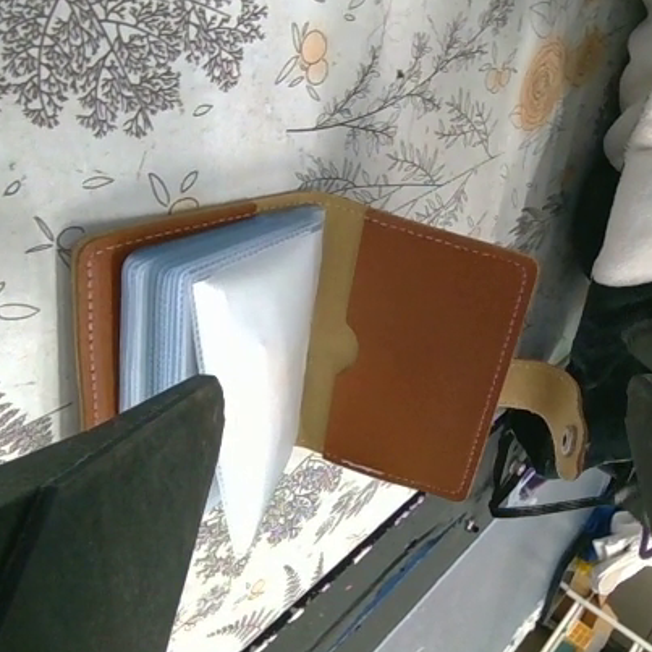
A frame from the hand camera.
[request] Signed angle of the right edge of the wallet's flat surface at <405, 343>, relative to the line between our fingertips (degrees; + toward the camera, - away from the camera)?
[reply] 15
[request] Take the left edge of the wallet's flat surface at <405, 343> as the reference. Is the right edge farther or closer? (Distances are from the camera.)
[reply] Closer.
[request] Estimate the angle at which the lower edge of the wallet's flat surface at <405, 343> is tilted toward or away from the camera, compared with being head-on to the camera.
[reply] Away by 25 deg.
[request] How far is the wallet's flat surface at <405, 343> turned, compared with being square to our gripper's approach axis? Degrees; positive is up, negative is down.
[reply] 30
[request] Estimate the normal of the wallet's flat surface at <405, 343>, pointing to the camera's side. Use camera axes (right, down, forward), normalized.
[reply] [-0.40, 0.38, -0.83]
